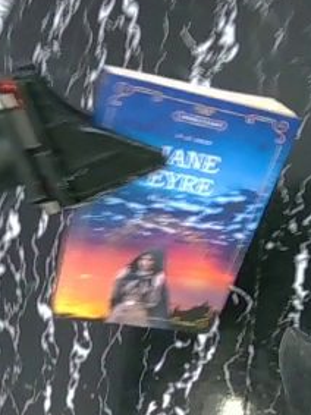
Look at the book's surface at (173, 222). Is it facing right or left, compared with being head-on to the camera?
Right

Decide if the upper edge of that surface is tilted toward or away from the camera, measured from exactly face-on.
Toward the camera

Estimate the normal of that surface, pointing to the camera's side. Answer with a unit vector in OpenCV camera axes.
[0.12, 0.47, -0.87]

